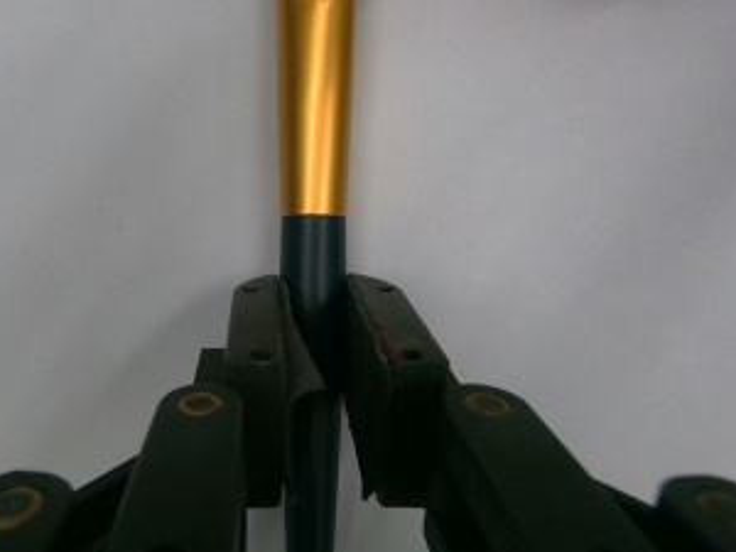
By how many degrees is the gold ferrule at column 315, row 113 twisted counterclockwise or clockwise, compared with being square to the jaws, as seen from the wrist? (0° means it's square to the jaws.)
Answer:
clockwise by 1°
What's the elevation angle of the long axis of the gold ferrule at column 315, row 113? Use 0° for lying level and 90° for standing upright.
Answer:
0°
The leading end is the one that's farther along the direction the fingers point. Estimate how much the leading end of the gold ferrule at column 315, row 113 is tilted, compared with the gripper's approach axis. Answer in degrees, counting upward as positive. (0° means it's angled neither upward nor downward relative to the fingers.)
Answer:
74
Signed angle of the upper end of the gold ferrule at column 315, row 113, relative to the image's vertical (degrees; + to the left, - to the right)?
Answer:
-1
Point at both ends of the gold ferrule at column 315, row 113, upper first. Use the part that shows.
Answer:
column 318, row 0 and column 312, row 215
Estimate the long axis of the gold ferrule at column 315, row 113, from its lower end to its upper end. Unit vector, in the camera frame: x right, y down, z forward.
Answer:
(0.03, -1.00, 0.01)
